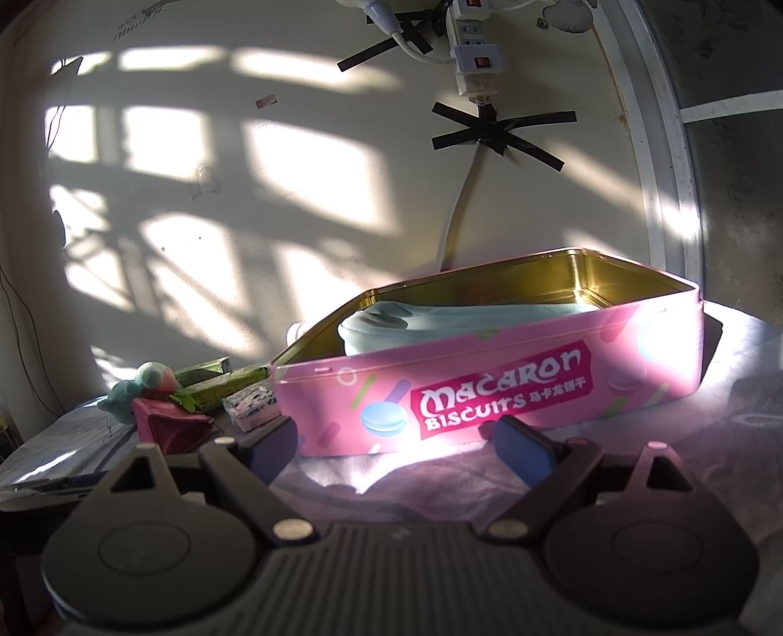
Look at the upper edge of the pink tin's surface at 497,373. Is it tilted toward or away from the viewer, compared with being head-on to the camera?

Toward.

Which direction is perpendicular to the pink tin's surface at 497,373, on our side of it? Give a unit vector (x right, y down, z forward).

[-0.18, 0.26, -0.95]

